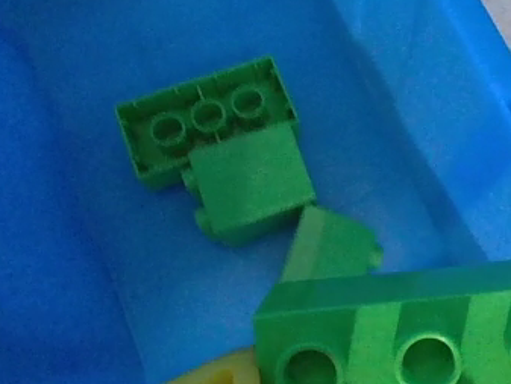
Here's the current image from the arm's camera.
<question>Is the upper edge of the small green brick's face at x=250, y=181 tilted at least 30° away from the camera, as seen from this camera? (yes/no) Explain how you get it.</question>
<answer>Normal (right, down, forward): (-0.12, -0.22, -0.97)
Result: No</answer>
